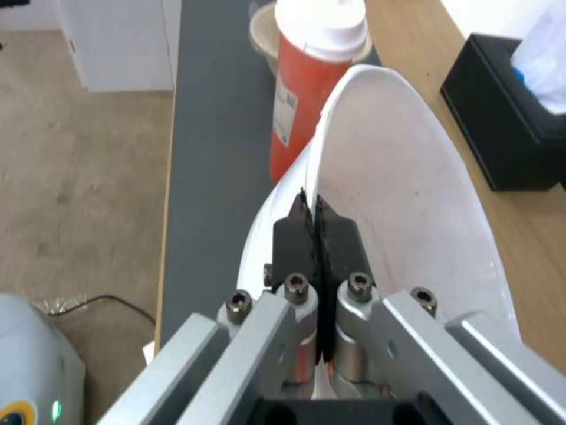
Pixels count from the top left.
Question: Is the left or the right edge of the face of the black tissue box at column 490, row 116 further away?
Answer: left

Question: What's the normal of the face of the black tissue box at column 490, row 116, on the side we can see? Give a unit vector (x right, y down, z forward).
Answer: [-0.97, 0.03, -0.25]

